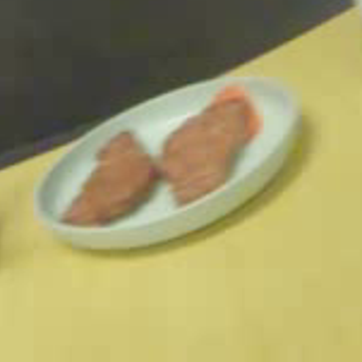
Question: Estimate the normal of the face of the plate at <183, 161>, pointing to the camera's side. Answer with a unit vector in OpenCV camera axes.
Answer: x=-0.37, y=-0.77, z=-0.53

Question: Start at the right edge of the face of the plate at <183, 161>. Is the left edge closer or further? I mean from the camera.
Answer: further

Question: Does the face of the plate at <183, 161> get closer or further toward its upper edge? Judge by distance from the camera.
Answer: further

